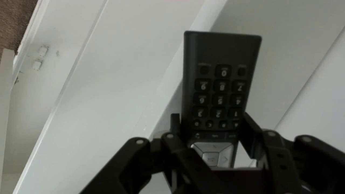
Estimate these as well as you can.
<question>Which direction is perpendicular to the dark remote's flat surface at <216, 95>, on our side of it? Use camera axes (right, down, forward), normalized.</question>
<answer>[0.09, 0.31, -0.95]</answer>
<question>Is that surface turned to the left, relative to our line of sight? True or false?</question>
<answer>False</answer>
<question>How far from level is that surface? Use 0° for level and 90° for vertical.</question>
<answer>28°</answer>
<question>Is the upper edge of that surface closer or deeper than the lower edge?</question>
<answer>Closer</answer>
